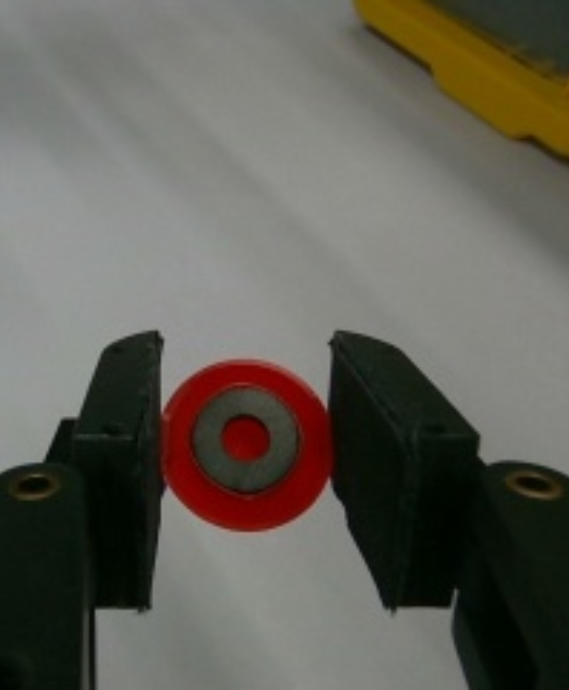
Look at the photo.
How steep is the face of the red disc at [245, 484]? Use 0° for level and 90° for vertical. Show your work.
Normal (right, down, forward): (0.10, -0.09, -0.99)
Up: (0.09, -0.58, -0.81)
Result: 30 degrees
